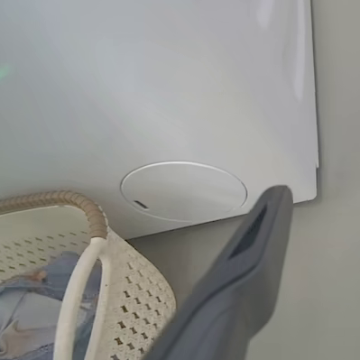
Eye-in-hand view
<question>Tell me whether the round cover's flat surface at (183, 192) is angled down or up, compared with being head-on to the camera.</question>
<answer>down</answer>
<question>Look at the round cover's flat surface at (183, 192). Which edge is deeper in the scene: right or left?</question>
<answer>the left edge</answer>
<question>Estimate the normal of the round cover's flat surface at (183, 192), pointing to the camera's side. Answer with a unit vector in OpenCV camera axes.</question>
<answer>[-0.12, 0.85, -0.51]</answer>
